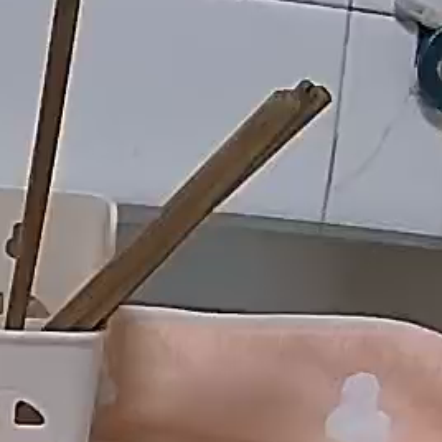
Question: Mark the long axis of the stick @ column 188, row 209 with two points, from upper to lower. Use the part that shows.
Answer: column 315, row 79 and column 58, row 338

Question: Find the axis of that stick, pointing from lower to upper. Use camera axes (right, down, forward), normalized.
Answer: x=0.64, y=-0.61, z=-0.47

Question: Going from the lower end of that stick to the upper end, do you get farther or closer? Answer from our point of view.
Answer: closer

